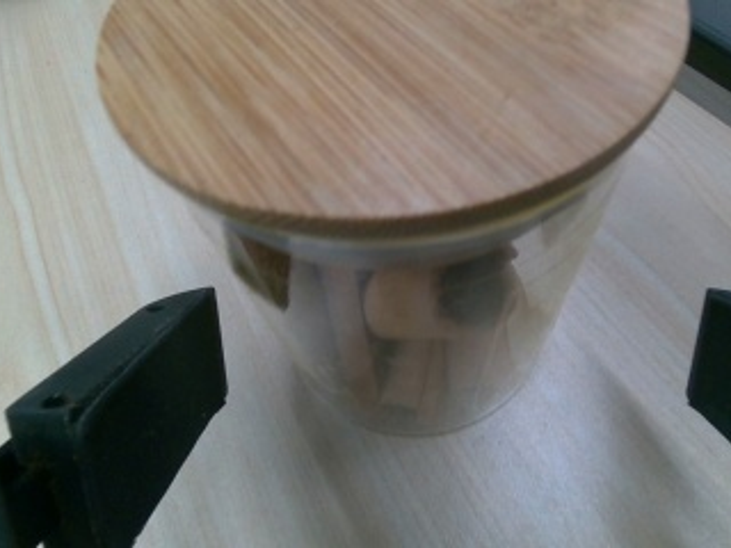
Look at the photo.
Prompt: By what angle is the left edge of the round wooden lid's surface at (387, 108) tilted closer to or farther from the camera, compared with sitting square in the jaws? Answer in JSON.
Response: {"direction": "farther", "degrees": 4}

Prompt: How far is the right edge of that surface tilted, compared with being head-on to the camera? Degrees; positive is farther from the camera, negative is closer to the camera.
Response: -8

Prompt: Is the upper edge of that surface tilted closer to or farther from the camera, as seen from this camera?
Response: farther

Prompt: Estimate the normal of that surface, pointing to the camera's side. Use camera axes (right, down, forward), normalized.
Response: [-0.14, -0.50, -0.86]

